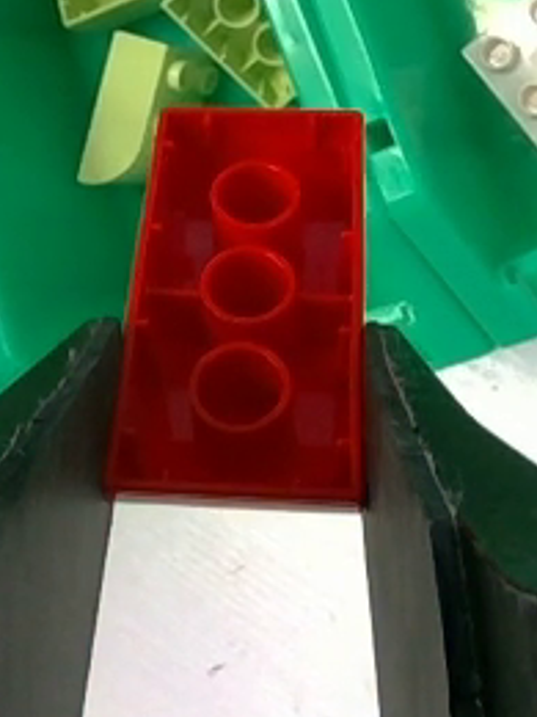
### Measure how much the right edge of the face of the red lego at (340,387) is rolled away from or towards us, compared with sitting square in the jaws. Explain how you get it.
Normal (right, down, forward): [0.00, -0.46, -0.89]
Line between the fingertips: [1.00, 0.00, -0.02]
Result: 1 degree away from us

